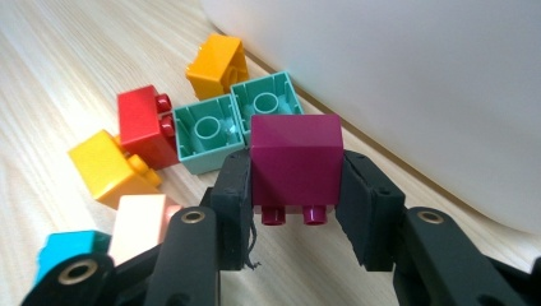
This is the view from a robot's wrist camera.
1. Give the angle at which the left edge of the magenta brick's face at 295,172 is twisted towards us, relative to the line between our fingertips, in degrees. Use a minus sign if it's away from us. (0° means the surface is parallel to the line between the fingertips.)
3
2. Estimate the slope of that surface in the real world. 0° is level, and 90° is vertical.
48 degrees
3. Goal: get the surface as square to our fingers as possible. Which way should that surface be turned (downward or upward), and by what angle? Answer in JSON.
{"turn": "up", "degrees": 2}
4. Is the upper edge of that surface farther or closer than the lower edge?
Closer
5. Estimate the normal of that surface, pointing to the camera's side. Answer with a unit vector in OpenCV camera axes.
x=0.06, y=0.35, z=-0.94
